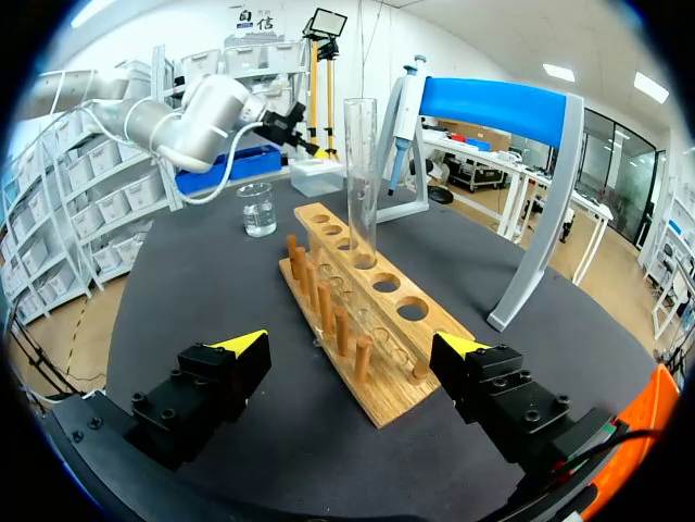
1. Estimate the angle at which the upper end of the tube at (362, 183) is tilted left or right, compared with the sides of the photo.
Left by 3 degrees
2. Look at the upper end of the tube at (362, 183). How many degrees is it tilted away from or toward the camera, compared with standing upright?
Toward the camera by 2 degrees
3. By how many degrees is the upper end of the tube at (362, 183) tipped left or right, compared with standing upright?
Left by 3 degrees
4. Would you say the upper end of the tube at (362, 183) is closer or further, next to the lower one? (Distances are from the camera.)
Closer
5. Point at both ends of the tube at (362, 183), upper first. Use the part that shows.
(357, 98) and (365, 269)
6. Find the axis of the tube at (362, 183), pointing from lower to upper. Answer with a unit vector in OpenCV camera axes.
x=-0.07, y=-0.77, z=-0.63
